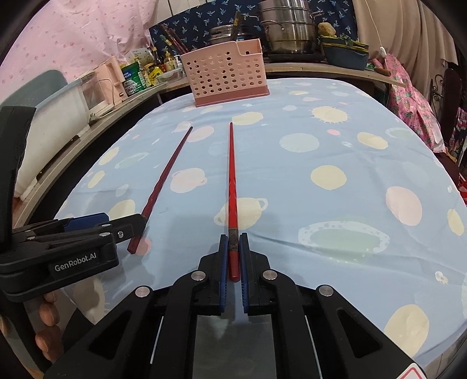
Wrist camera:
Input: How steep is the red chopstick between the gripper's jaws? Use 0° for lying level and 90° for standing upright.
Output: 2°
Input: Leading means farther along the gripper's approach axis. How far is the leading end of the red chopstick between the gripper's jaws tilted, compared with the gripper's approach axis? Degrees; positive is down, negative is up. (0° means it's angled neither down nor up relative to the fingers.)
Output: -29
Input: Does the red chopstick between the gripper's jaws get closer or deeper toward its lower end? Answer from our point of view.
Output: closer
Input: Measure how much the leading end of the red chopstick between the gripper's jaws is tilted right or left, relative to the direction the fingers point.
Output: left by 2°
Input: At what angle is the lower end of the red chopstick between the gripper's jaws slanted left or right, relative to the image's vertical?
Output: right by 1°
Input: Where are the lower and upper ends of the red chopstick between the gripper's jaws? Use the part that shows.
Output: (x=234, y=282) and (x=231, y=122)
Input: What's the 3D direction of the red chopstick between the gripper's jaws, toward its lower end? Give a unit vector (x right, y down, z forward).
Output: x=0.02, y=0.67, z=-0.74
